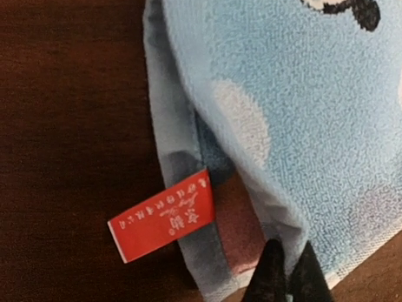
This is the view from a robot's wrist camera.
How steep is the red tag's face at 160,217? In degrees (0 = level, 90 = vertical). 12 degrees
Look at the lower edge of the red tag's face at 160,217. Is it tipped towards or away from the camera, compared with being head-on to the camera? away
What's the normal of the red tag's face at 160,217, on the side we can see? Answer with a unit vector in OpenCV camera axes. (0.12, 0.21, -0.97)
